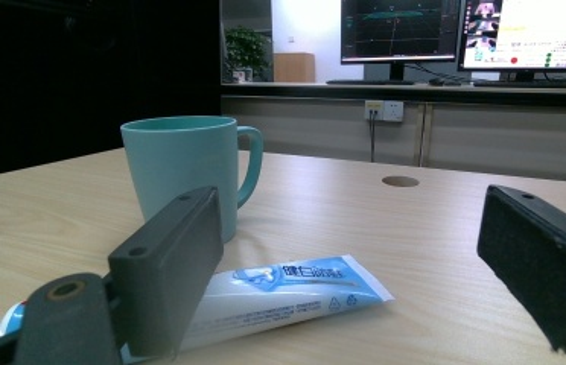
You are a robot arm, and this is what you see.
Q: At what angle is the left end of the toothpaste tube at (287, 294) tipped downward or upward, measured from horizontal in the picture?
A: 13 degrees down
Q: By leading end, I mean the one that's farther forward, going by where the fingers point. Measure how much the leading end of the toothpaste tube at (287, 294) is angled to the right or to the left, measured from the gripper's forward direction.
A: 61 degrees right
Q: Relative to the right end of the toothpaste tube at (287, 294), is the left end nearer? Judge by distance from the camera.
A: yes
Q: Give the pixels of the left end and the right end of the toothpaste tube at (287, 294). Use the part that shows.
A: (178, 318) and (385, 271)
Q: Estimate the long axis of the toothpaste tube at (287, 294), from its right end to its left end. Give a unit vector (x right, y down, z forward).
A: (-0.92, 0.05, -0.39)
